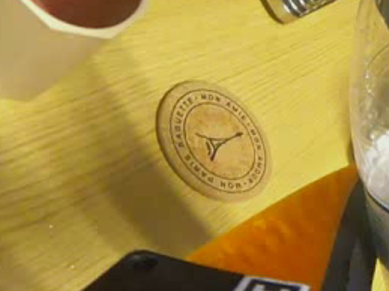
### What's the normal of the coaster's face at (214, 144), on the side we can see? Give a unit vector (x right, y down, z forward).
x=0.52, y=-0.33, z=-0.78

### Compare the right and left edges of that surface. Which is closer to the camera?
the left edge

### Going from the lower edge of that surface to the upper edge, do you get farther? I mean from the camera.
yes

